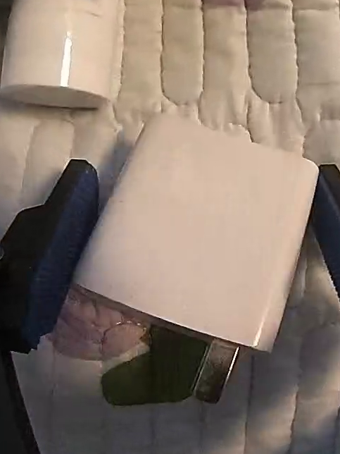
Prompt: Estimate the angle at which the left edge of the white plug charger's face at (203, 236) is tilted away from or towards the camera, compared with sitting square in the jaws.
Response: Towards by 2 degrees

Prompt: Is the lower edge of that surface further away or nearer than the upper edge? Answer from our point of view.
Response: Nearer

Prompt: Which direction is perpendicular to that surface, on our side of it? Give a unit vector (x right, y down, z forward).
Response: [-0.03, -0.23, -0.97]

